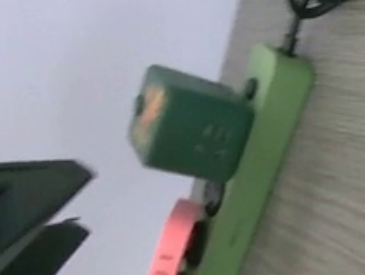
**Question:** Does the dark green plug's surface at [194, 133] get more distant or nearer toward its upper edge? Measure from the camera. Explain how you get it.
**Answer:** Normal (right, down, forward): (0.31, 0.38, -0.87)
Result: Nearer.

